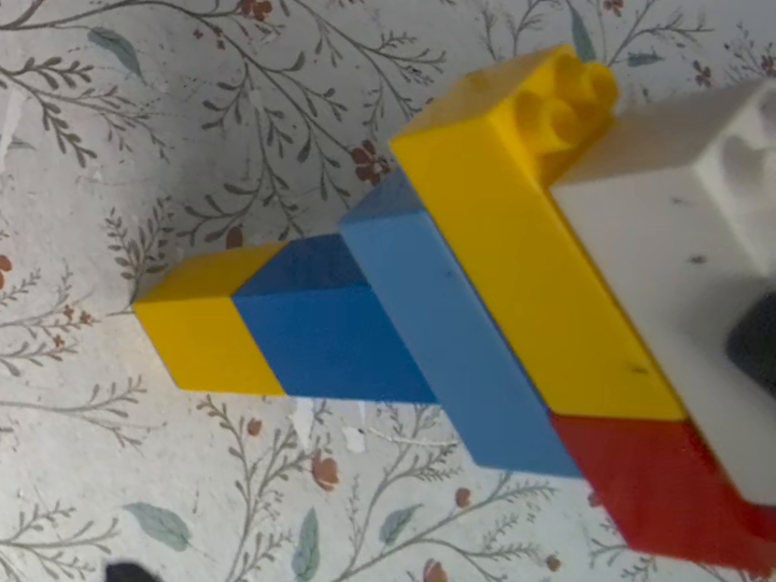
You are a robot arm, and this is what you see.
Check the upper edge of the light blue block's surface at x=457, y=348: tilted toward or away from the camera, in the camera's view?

Toward.

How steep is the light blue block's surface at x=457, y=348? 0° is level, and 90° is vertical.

89°.

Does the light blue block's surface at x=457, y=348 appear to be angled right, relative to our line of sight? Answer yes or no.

No.

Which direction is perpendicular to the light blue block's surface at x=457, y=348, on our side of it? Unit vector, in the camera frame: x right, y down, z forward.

(-0.44, 0.51, -0.74)

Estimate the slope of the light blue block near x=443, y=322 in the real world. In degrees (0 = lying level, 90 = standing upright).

1°.

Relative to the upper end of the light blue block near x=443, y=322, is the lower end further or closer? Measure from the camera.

Further.

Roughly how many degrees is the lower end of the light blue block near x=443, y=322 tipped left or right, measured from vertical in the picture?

Right by 30°.

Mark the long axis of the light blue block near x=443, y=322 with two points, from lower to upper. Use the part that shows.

x=536, y=483 and x=362, y=183

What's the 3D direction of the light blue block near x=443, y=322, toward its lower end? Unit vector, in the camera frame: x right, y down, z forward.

(0.38, 0.86, 0.36)

